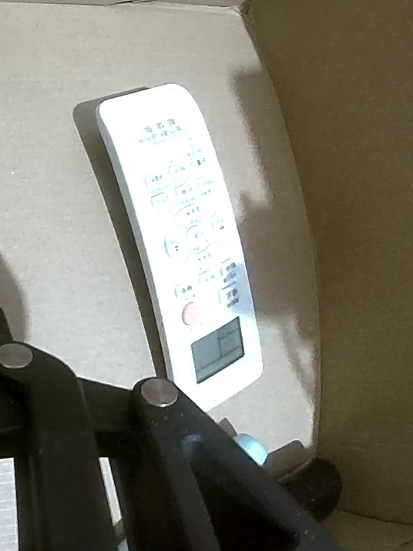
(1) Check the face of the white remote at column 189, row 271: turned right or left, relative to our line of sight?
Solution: right
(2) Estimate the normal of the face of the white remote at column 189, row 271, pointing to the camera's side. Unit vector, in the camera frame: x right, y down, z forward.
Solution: x=0.59, y=0.03, z=-0.81
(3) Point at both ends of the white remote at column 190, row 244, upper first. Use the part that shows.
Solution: column 143, row 83 and column 216, row 409
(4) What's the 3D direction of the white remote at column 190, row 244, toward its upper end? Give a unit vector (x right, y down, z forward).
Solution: x=-0.24, y=-0.95, z=-0.19
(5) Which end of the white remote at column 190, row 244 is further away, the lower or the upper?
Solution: the lower end
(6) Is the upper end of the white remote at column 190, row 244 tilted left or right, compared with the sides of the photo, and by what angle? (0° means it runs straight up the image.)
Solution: 13 degrees left
